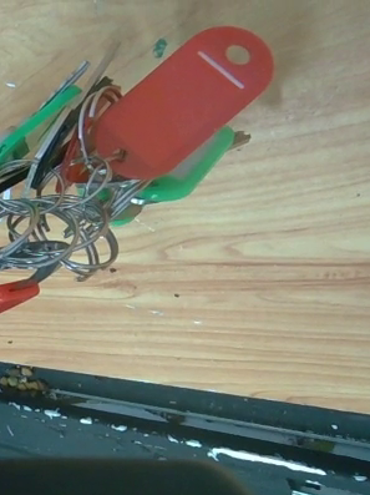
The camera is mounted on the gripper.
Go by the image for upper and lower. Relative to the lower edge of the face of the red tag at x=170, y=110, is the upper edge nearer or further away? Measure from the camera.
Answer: further away
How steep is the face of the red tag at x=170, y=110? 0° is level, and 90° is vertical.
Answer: 54 degrees
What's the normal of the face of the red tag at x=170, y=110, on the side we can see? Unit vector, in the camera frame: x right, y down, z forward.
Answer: x=0.32, y=-0.12, z=-0.94
